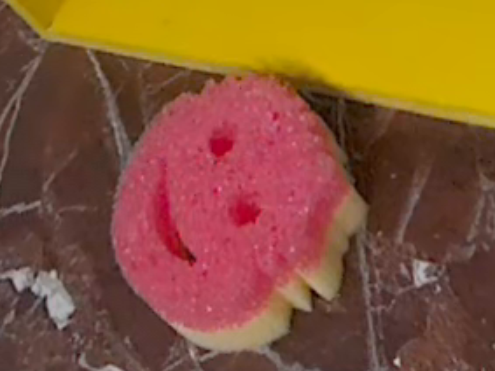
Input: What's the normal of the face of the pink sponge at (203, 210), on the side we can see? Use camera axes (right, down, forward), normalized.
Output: x=-0.45, y=-0.42, z=-0.79
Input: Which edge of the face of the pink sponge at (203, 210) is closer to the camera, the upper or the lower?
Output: The lower edge
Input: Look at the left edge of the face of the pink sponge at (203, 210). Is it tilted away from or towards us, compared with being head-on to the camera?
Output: Away from us
